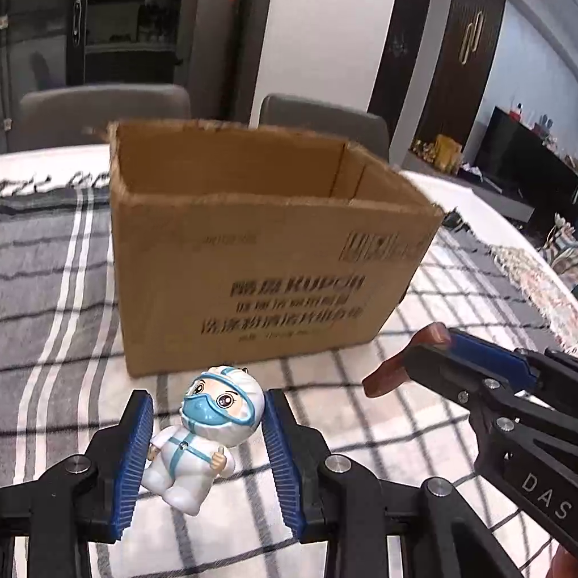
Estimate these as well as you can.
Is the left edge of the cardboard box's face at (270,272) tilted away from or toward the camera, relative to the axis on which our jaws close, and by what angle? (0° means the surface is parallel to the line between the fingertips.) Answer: toward the camera by 12 degrees
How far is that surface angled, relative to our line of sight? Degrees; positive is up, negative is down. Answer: -44
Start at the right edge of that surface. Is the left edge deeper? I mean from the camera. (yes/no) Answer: no
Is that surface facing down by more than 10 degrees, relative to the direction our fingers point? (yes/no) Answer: yes
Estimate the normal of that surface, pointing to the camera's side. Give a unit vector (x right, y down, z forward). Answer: x=0.37, y=0.68, z=-0.63
